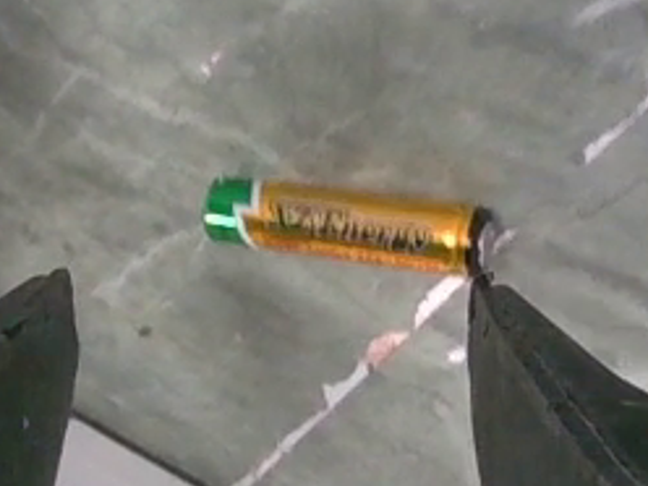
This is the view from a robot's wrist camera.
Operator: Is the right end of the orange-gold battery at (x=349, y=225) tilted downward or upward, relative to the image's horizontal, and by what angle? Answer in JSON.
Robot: {"direction": "down", "degrees": 7}
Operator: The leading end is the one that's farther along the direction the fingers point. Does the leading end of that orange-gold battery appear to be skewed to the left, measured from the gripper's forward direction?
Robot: Yes
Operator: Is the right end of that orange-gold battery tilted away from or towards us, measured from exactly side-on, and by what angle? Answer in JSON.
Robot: {"direction": "towards", "degrees": 22}
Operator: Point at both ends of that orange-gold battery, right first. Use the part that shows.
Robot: (x=493, y=243) and (x=205, y=207)
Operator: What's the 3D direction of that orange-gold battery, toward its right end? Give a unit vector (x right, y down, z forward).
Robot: [0.92, 0.12, -0.39]
